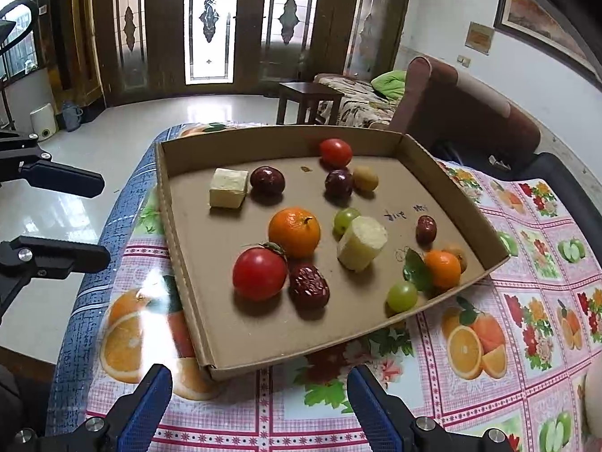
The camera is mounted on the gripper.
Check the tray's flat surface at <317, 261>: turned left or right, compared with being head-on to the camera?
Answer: right
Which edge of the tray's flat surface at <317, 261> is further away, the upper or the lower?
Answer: upper
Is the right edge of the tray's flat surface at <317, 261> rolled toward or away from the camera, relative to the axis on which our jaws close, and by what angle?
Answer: 5 degrees away
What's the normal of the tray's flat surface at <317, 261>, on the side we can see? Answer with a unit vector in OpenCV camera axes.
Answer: [0.21, -0.69, -0.70]
